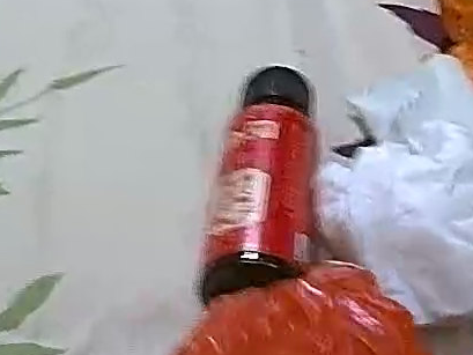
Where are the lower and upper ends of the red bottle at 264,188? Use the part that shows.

242,308 and 288,68

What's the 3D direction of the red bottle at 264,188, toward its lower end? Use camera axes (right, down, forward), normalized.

[-0.16, 0.69, -0.71]

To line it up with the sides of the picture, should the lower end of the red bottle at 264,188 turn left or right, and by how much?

Turn it right by 11°

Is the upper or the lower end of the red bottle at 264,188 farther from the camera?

Upper

